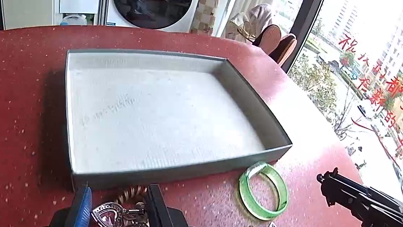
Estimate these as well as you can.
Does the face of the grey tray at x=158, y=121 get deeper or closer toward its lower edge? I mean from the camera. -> Closer.
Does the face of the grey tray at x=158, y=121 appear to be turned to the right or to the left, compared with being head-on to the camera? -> Right.
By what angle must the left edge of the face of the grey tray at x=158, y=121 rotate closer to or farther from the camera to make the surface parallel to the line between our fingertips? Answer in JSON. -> {"turn": "farther", "degrees": 6}
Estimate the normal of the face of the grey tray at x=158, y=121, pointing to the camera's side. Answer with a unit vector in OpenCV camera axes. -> x=0.38, y=-0.71, z=-0.59
